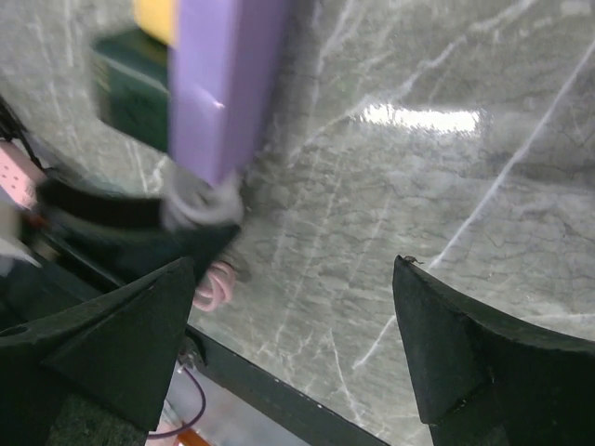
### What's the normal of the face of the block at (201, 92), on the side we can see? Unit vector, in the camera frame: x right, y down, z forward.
x=-0.43, y=0.60, z=-0.67

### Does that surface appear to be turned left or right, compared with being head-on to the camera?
Left

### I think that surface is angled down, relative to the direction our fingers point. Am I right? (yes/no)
No

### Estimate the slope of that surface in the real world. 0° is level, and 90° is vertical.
10 degrees

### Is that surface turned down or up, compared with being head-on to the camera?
Down

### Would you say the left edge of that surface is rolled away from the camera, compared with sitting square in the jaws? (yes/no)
Yes

